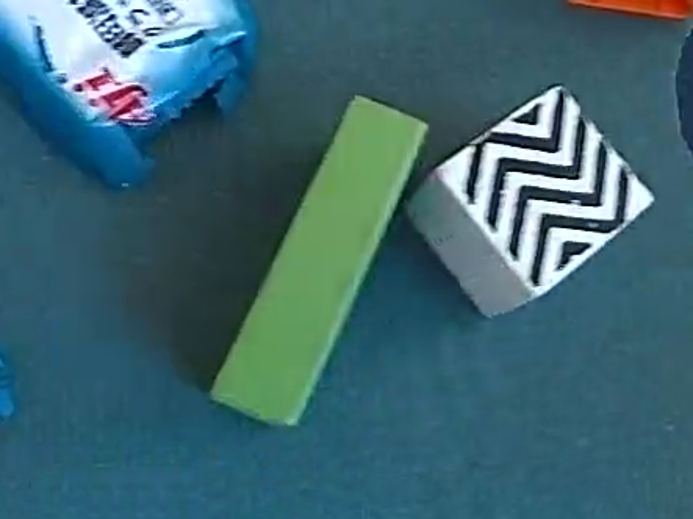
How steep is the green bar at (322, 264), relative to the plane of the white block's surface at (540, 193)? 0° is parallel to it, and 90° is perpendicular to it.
0 deg
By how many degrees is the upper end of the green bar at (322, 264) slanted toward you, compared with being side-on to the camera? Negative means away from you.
-13
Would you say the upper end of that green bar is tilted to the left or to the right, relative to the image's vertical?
to the right
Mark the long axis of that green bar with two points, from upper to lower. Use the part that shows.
(390, 107) and (249, 417)
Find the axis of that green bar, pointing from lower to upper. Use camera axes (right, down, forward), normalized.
(0.37, -0.90, 0.23)
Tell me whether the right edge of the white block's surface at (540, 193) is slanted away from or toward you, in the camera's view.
away from me
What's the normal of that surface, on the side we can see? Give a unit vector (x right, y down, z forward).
(0.15, -0.18, -0.97)
